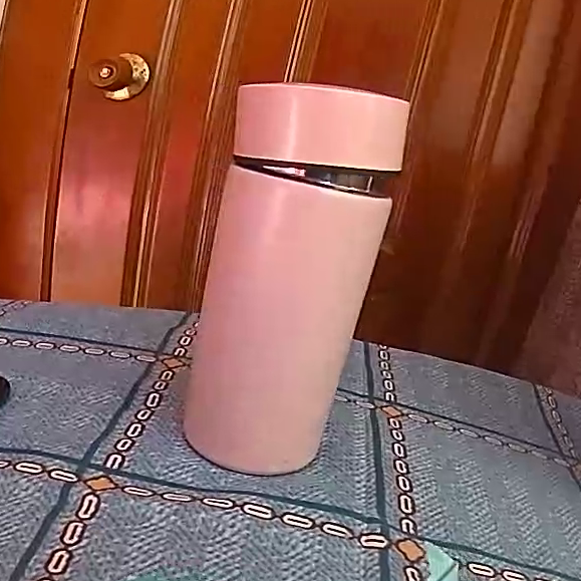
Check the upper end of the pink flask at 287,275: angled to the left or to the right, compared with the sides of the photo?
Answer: to the right
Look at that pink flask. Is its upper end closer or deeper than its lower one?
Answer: closer
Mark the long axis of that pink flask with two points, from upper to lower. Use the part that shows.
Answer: 328,83 and 250,473
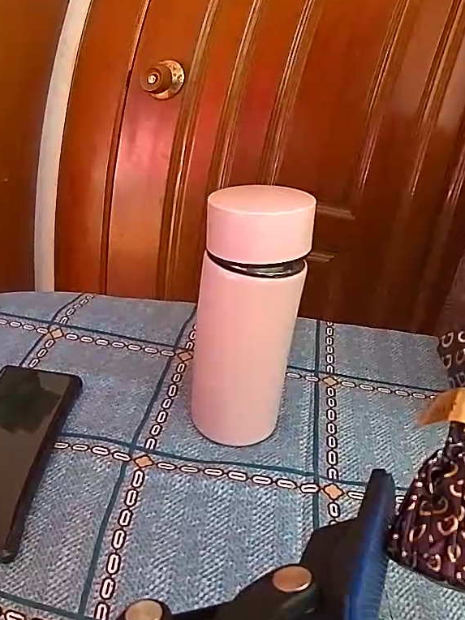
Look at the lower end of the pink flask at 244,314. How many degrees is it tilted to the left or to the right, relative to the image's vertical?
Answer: to the left by 6°
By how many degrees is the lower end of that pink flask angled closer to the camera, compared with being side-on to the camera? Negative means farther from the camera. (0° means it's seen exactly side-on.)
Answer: -31
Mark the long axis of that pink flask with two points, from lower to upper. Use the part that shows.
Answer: 235,447 and 263,183
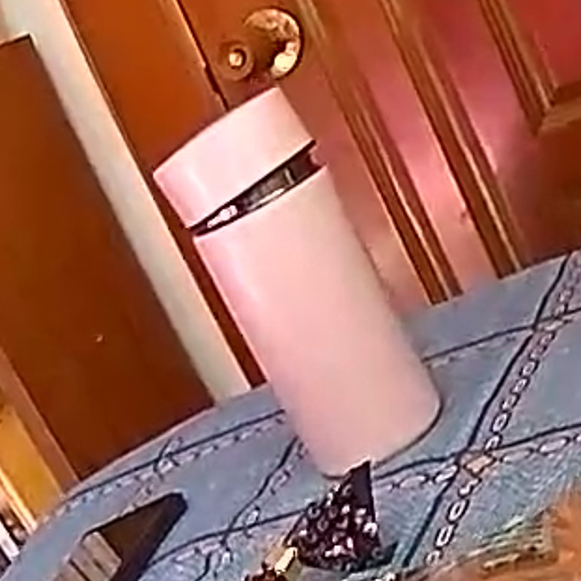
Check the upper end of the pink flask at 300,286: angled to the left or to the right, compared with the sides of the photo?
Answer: to the left
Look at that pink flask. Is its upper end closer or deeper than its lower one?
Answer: closer
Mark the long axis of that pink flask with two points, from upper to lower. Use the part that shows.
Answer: 216,114 and 389,458
